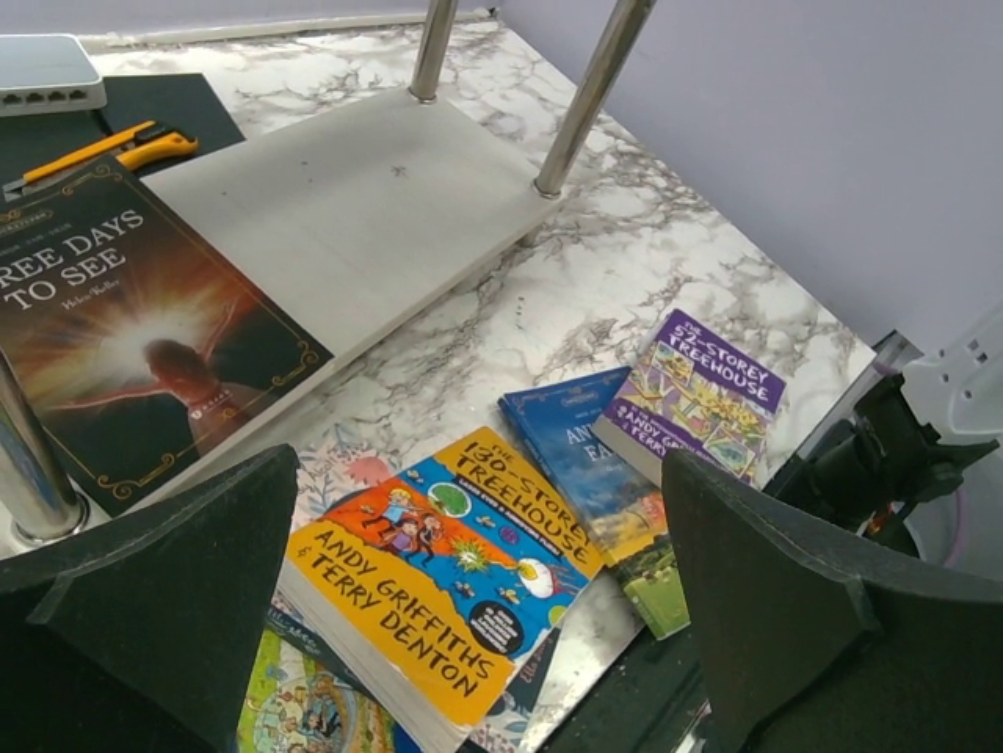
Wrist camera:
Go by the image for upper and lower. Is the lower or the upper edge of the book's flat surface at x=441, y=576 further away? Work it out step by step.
Normal (right, down, forward): [0.42, -0.78, -0.47]
Result: Upper
